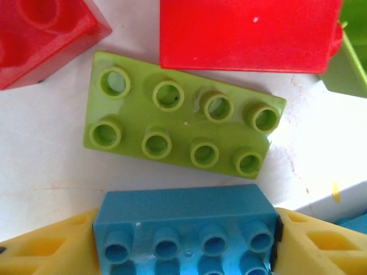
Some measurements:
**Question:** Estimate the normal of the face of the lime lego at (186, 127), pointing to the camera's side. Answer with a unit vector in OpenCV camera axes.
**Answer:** (0.08, 0.33, -0.94)

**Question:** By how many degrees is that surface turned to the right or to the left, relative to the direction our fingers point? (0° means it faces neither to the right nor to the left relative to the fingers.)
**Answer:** 6 degrees to the right.

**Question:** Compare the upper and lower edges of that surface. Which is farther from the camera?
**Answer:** The lower edge.

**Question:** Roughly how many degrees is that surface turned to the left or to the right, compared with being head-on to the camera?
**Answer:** 6 degrees to the right.

